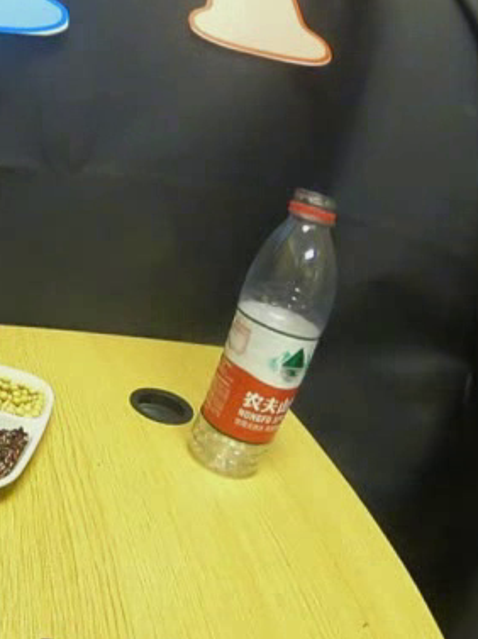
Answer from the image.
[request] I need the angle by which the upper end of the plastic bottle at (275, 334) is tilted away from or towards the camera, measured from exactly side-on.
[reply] Towards by 7 degrees
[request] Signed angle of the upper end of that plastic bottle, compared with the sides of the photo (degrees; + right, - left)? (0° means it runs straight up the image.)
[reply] 19
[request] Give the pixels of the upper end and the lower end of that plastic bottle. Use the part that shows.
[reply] (314, 191) and (216, 471)
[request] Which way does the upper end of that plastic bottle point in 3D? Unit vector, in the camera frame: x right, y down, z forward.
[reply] [0.32, -0.94, -0.10]
